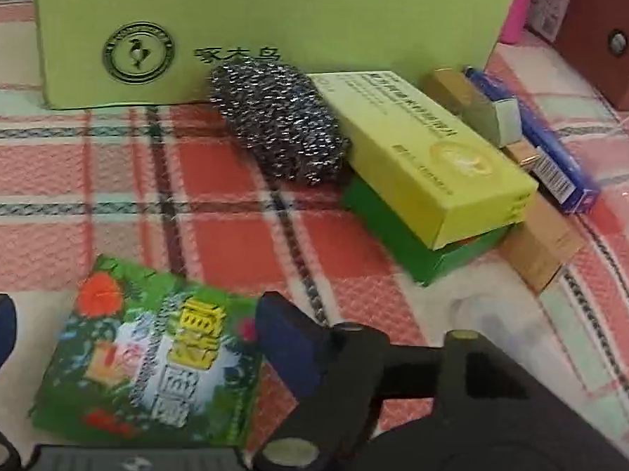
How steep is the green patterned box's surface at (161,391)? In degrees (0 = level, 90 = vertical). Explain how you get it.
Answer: Normal (right, down, forward): (0.20, -0.25, -0.95)
Up: (0.29, -0.62, -0.73)
Result: 25°.
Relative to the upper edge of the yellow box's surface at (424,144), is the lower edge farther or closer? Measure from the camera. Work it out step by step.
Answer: Normal (right, down, forward): (0.21, -0.76, -0.62)
Result: Closer.
